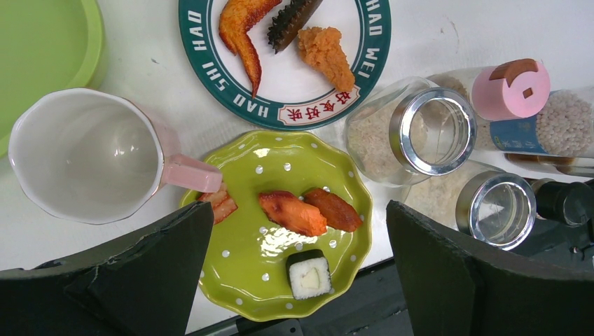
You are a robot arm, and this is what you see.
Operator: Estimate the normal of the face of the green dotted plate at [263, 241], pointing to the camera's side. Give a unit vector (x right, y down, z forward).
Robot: (0.17, 0.09, -0.98)
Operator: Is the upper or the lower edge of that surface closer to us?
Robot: The upper edge
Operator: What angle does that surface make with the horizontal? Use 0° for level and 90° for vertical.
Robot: 1°
